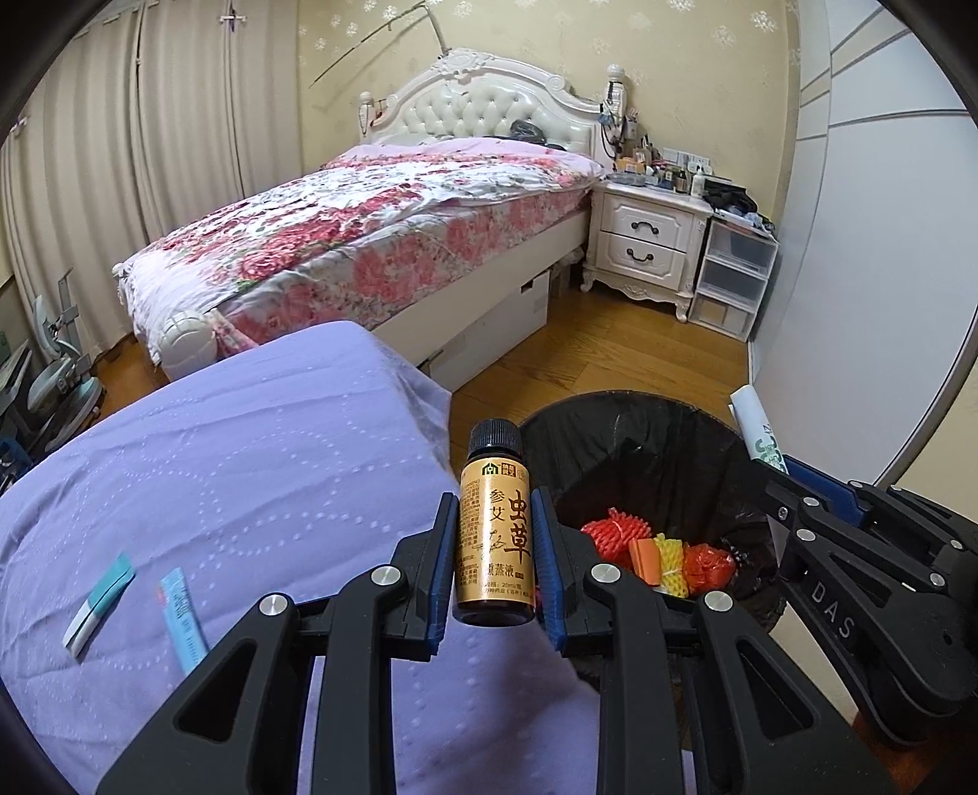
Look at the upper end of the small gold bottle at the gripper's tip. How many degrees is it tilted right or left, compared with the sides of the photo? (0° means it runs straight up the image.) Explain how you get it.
Ends: upper x=499, y=419; lower x=492, y=626
Result: Right by 2°
